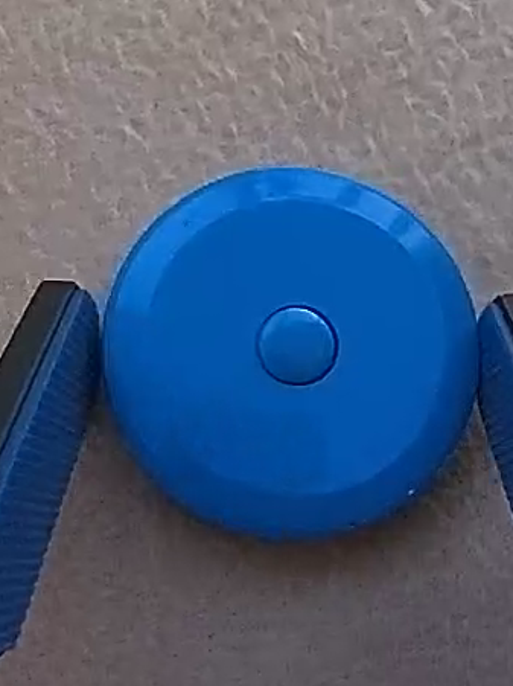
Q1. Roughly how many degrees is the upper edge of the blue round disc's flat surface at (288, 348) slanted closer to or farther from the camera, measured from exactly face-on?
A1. Farther by 5 degrees.

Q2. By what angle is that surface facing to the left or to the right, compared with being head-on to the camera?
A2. Right by 5 degrees.

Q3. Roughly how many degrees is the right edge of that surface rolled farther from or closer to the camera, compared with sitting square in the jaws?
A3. Farther by 4 degrees.

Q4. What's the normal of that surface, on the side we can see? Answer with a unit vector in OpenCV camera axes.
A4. (0.05, -0.08, -1.00)

